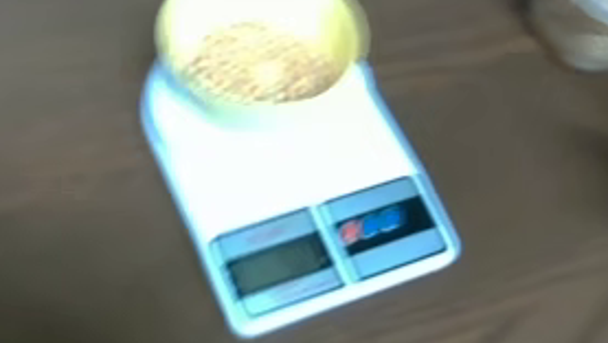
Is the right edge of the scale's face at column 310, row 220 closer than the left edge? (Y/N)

N

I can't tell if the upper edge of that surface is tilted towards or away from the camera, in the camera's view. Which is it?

away

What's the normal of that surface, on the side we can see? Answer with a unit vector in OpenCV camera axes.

x=0.22, y=-0.49, z=-0.85

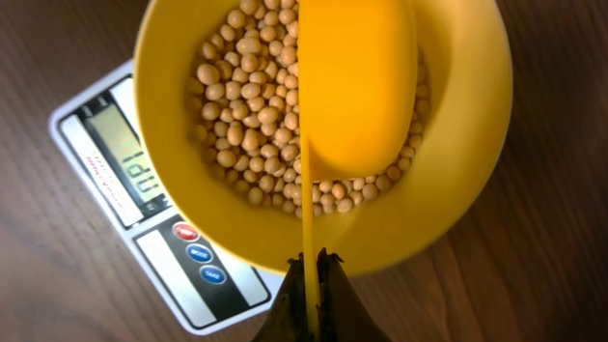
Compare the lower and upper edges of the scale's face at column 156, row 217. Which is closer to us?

upper

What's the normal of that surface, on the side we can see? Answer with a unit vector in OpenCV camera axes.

x=-0.09, y=0.23, z=-0.97

